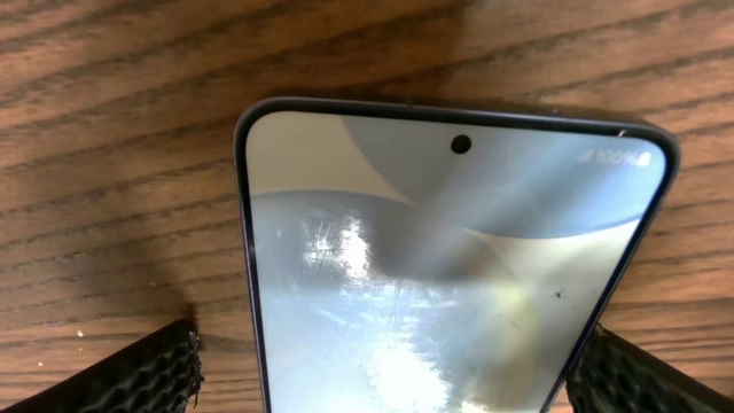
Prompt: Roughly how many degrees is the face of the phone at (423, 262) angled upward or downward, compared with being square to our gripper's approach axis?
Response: Downward by 2°.

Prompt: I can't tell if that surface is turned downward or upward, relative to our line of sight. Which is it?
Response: Downward.

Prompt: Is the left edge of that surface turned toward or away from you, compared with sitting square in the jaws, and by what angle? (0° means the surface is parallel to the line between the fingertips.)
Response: Away from me by 1°.

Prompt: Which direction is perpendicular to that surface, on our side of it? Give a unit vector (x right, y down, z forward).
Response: x=-0.03, y=0.47, z=-0.88

